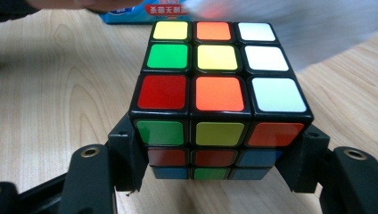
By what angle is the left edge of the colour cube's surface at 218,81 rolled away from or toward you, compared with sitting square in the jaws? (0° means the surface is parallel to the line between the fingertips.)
1 deg away from me
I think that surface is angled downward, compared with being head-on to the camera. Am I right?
no
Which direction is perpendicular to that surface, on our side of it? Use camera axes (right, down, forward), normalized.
[-0.01, -0.56, -0.83]
